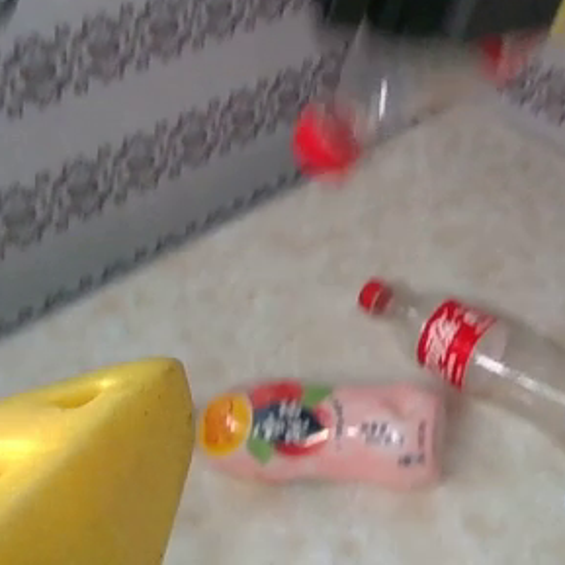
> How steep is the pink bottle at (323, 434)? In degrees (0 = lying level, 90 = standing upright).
0 degrees.
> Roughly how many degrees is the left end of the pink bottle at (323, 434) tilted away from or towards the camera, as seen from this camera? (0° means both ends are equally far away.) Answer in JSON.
{"direction": "away", "degrees": 12}
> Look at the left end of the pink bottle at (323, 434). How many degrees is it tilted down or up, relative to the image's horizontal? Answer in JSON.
{"direction": "none", "degrees": 0}
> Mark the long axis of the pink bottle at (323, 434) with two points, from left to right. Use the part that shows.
(198, 435) and (442, 433)
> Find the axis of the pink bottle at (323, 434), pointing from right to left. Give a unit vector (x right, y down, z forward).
(-0.97, -0.01, 0.26)
